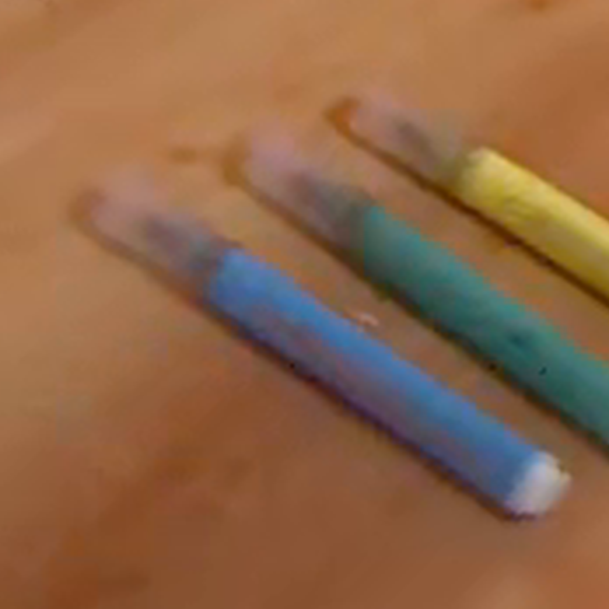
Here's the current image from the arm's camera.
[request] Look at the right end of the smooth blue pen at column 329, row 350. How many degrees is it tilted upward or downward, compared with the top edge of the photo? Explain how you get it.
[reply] Ends: right column 555, row 502; left column 96, row 192
Result: Downward by 34 degrees
